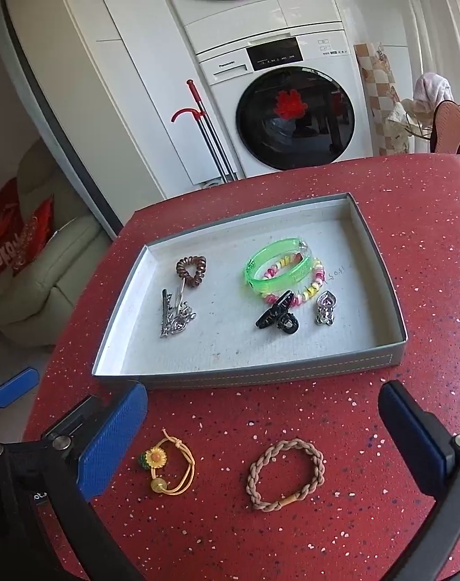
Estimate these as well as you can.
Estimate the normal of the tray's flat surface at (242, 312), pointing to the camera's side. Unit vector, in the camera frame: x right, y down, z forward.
(-0.38, -0.64, -0.67)
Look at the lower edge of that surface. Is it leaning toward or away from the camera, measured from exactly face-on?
toward
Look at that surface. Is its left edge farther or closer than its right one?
farther
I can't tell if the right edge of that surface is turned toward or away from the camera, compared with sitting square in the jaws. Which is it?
toward
